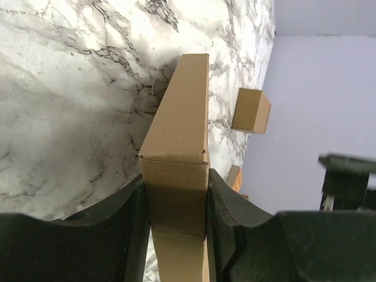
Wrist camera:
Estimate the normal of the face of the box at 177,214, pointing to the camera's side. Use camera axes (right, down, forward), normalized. (-0.13, 0.50, -0.86)
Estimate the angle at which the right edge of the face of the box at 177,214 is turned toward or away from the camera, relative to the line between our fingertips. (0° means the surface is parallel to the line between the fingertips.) toward by 7 deg
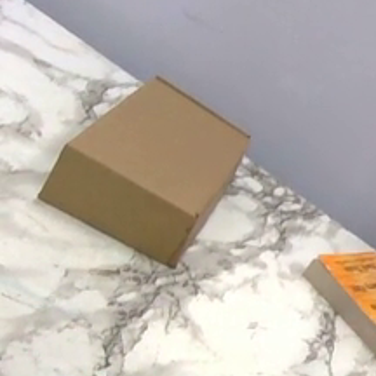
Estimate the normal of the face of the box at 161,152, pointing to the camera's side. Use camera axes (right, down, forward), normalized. (0.45, -0.75, -0.49)
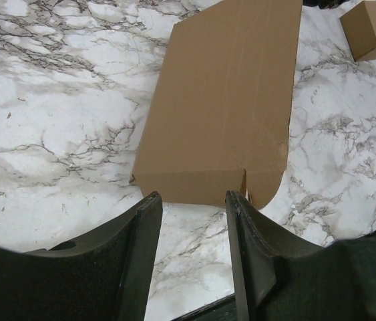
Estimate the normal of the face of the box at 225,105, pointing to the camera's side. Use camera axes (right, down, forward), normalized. (-0.66, -0.36, -0.66)
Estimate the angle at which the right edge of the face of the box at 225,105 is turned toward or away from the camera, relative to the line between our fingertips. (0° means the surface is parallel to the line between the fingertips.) toward by 38 deg
